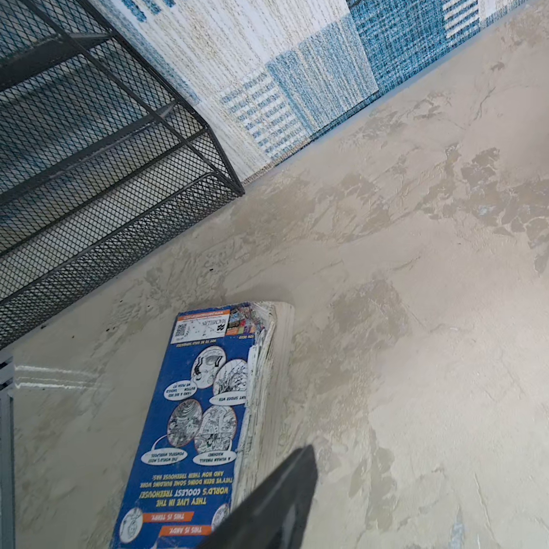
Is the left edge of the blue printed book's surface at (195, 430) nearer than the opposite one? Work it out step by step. Normal (right, down, forward): (-0.59, -0.37, -0.72)
Result: No
